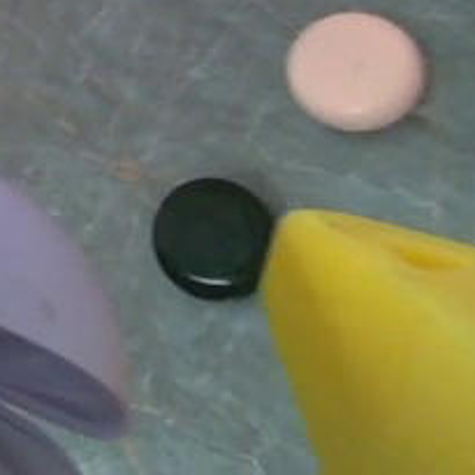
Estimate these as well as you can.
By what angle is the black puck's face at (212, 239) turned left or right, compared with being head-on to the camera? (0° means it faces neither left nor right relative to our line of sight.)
17 deg left
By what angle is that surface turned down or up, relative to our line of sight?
15 deg up
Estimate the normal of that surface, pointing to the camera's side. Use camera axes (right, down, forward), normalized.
x=-0.27, y=-0.24, z=-0.93
